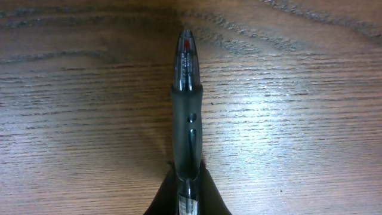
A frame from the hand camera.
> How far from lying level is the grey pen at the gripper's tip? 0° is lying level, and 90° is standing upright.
8 deg.
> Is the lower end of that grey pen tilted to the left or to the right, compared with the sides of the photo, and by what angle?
Right by 1 deg.
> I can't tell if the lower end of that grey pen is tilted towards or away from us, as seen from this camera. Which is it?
Away.
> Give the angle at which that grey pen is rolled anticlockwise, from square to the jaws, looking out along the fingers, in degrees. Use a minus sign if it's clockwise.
1
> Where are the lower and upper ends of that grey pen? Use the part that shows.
[188, 214] and [186, 30]
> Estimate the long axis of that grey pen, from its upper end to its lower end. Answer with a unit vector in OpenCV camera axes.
(0.00, 0.92, 0.38)
